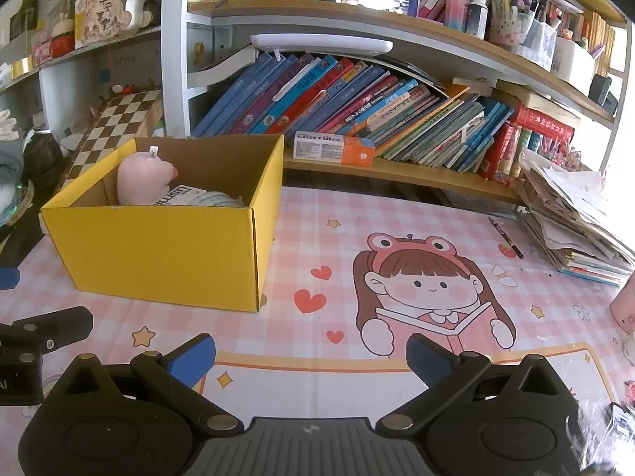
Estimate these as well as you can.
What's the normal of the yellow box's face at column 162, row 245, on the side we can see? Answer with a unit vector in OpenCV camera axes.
x=0.00, y=0.58, z=-0.81
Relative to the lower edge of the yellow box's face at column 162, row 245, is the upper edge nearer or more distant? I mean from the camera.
nearer
